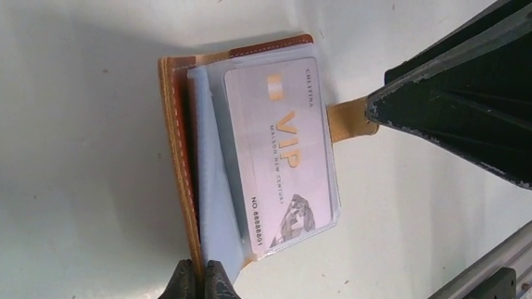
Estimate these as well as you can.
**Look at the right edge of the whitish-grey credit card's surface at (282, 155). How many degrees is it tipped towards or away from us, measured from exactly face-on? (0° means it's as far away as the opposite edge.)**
45 degrees away from us

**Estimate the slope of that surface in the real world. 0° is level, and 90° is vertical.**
1 degree

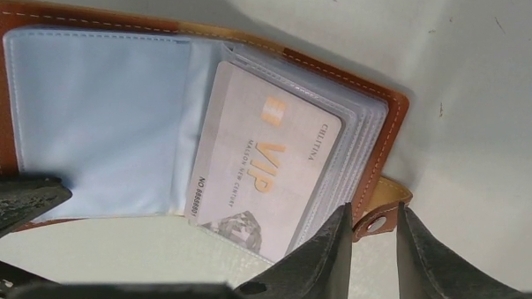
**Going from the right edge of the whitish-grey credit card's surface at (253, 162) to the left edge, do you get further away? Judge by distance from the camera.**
Yes

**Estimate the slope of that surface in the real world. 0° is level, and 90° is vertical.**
4 degrees

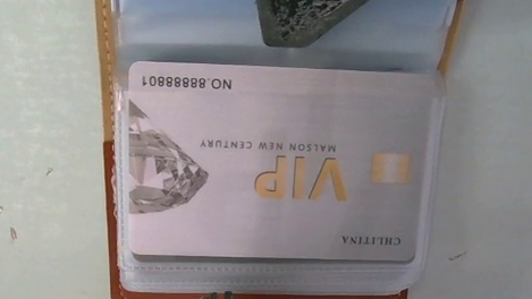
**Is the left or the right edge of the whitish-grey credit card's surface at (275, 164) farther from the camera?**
The right edge

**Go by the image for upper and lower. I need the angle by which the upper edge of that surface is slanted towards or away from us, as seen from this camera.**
3 degrees towards us

